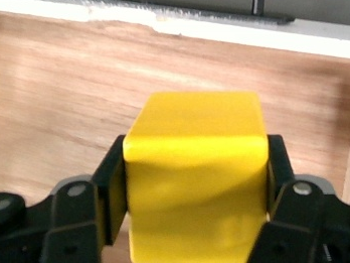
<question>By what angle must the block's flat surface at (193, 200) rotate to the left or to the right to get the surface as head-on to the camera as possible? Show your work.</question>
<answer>Normal (right, down, forward): [-0.06, 0.44, -0.90]
Result: turn it 1 degree to the right</answer>
